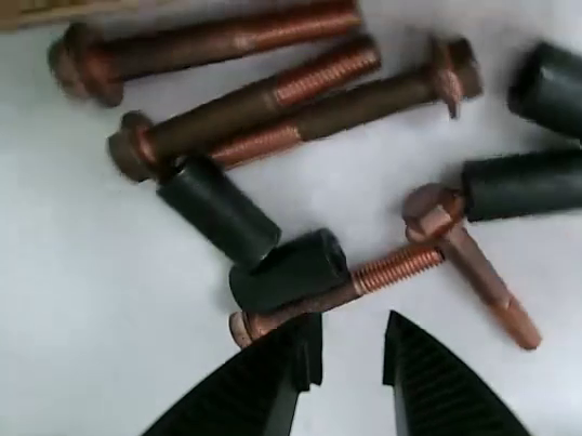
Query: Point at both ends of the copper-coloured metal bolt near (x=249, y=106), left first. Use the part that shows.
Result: (x=114, y=162) and (x=378, y=51)
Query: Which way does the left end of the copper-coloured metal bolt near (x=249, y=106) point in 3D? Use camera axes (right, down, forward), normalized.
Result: x=-0.91, y=0.35, z=0.22
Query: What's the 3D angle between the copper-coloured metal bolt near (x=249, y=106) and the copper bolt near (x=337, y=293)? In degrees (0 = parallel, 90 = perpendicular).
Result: 4°
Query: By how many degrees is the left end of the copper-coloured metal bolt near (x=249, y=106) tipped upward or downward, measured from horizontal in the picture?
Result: 23° downward
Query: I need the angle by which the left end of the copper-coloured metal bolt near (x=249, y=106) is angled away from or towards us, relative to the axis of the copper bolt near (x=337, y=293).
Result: 1° towards us
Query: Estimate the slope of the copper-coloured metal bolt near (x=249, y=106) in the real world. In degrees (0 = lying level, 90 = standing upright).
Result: 6°
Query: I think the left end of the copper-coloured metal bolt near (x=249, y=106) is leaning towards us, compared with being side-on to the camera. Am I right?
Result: no
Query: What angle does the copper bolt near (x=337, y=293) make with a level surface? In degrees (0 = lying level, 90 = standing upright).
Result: 6°
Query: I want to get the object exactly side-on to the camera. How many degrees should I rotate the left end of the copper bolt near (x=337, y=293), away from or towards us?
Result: turn it 13° towards us
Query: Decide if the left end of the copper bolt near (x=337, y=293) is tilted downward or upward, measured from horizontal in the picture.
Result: downward
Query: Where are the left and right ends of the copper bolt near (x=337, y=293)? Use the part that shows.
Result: (x=233, y=338) and (x=440, y=249)
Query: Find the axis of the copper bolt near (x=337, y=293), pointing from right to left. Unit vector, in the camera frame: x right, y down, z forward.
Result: x=-0.88, y=0.42, z=0.24
